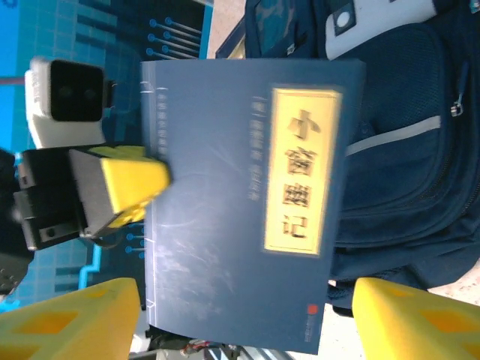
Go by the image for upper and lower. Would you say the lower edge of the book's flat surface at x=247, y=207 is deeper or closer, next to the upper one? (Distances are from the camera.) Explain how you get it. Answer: Normal (right, down, forward): [-0.26, 0.25, -0.93]
Result: Deeper
